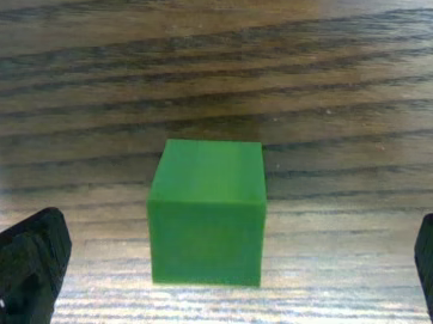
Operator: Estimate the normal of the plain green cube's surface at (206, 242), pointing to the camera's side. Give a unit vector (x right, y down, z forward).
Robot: x=-0.08, y=0.46, z=-0.88
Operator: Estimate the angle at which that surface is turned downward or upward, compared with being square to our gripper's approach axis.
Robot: 8° up
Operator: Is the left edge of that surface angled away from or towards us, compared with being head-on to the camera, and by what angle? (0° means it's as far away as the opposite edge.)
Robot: 7° away
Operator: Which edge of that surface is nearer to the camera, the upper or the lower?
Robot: upper
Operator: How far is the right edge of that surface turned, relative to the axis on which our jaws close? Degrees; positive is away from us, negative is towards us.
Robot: 0
